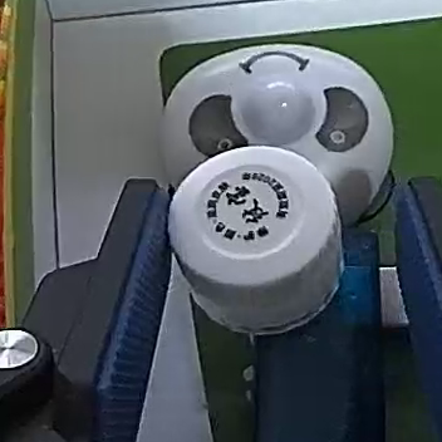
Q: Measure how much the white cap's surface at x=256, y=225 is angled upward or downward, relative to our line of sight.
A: 25 degrees upward.
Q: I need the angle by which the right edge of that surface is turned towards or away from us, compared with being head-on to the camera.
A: 6 degrees towards us.
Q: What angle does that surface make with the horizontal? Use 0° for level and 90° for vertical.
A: 7 degrees.
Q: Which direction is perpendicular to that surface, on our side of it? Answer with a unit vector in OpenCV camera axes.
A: (-0.13, -0.43, -0.89)
